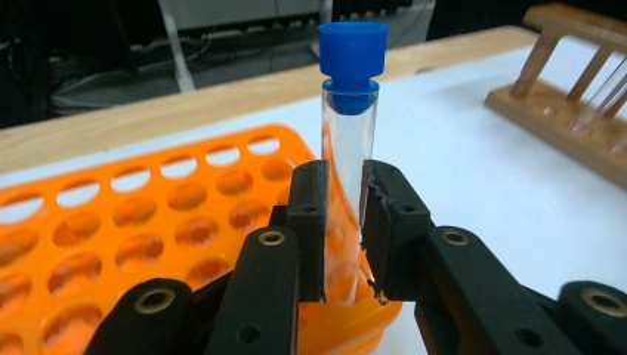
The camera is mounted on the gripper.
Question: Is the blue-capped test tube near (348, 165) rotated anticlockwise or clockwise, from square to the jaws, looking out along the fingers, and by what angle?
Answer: 1° clockwise

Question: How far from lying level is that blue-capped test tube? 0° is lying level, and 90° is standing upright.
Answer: 75°

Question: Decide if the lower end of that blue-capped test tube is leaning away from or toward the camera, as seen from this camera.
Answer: Away

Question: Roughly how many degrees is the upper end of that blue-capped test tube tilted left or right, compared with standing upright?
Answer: 4° left

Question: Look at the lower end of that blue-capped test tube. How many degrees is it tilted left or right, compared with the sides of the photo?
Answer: 4° left

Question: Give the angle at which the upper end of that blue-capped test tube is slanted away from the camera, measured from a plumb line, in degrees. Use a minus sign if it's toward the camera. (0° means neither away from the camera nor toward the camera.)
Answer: 14

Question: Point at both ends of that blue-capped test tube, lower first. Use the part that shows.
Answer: (338, 303) and (358, 22)

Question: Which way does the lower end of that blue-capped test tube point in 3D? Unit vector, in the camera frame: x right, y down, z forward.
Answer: x=-0.01, y=0.87, z=0.49

